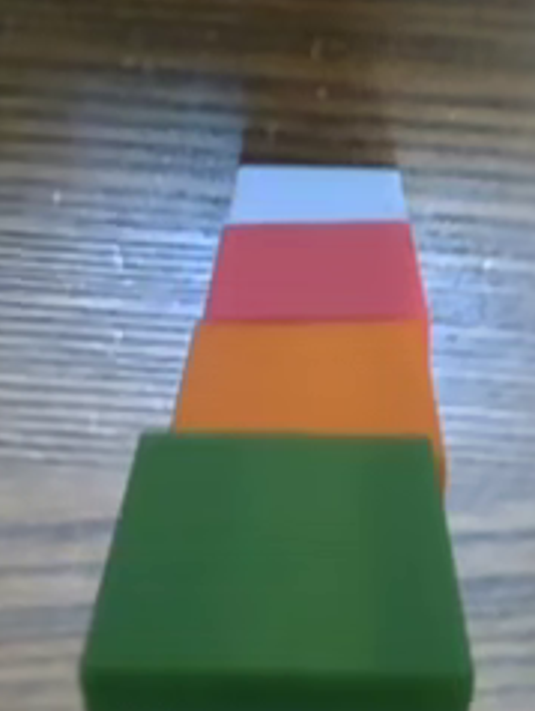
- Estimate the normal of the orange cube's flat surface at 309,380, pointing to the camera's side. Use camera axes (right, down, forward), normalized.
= [-0.01, -0.84, -0.55]
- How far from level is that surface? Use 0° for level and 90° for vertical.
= 88°
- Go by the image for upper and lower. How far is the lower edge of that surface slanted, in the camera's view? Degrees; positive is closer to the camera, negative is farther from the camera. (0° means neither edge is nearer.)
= 55
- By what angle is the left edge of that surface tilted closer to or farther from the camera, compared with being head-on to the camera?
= 1° closer
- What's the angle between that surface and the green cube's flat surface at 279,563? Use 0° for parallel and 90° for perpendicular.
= 2°
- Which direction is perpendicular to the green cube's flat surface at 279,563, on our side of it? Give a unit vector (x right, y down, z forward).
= [-0.02, -0.85, -0.52]
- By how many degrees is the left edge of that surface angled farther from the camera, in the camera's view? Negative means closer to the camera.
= 2
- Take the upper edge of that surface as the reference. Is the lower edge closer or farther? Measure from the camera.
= Closer
